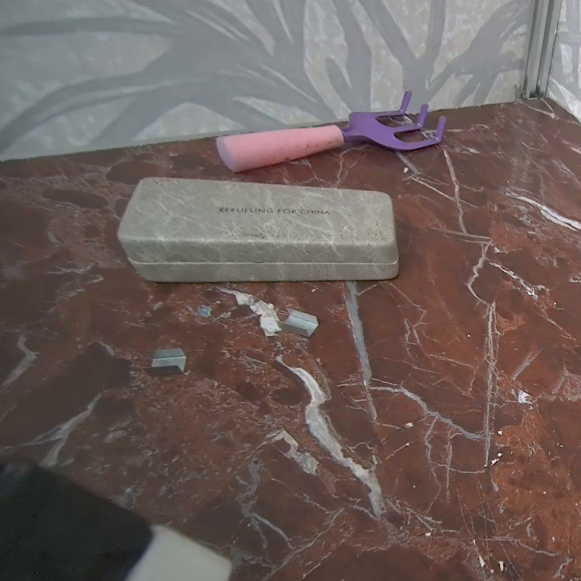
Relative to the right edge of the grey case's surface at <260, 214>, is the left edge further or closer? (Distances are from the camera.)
further
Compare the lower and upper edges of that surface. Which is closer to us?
the lower edge
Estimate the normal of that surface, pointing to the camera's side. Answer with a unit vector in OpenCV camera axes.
(-0.19, -0.72, -0.67)
